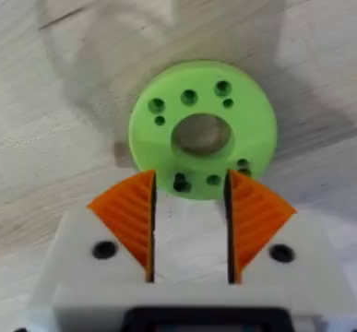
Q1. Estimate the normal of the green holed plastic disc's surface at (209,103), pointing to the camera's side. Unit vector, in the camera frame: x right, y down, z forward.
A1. [-0.05, 0.51, -0.86]

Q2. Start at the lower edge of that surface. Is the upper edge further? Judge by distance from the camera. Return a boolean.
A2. false

